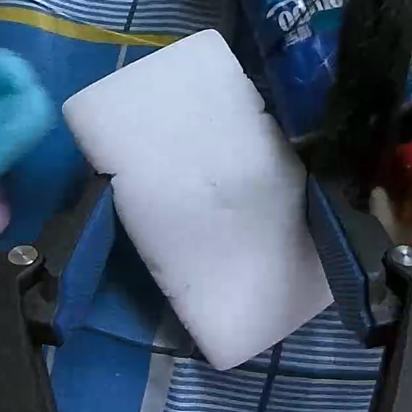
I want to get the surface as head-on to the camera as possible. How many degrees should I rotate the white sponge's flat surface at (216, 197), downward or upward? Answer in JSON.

{"turn": "down", "degrees": 1}

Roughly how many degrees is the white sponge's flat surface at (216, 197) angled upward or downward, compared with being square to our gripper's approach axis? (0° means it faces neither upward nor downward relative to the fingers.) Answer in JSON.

{"direction": "up", "degrees": 34}

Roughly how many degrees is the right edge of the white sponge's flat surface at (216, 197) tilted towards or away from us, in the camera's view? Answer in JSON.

{"direction": "away", "degrees": 7}

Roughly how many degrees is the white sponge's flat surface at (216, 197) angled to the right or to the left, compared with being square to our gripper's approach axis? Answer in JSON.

{"direction": "right", "degrees": 8}

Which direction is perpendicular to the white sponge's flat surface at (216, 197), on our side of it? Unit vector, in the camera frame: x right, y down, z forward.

[0.10, 0.00, -1.00]

